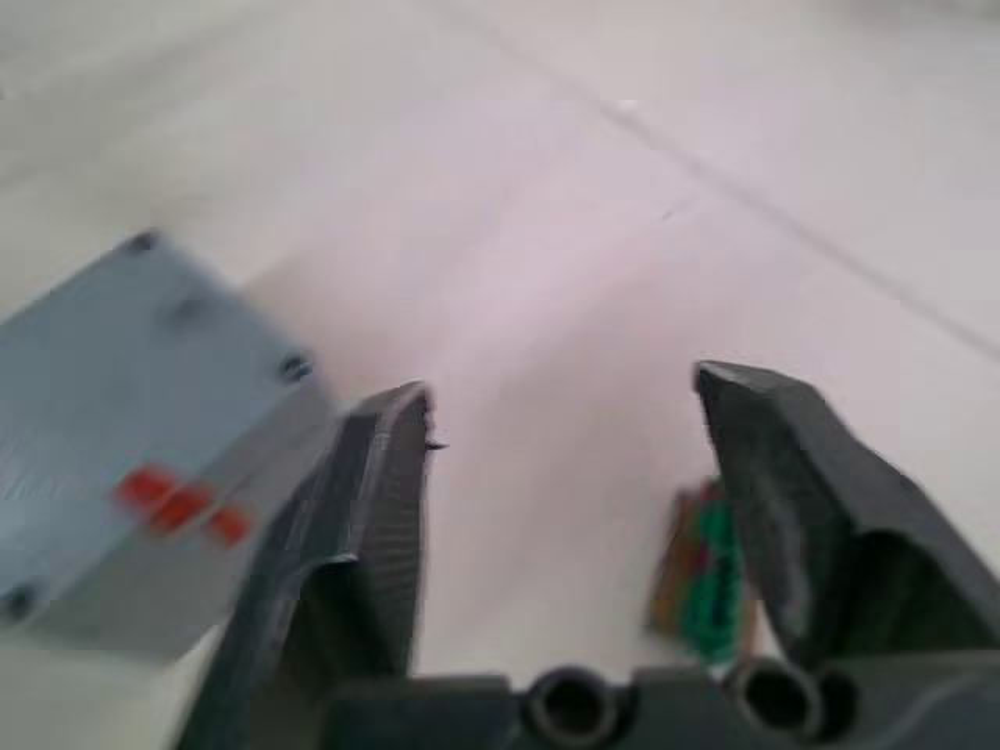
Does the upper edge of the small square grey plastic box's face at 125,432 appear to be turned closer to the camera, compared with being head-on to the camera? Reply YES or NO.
NO

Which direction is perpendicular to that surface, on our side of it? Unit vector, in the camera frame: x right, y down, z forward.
[0.12, -0.49, -0.87]

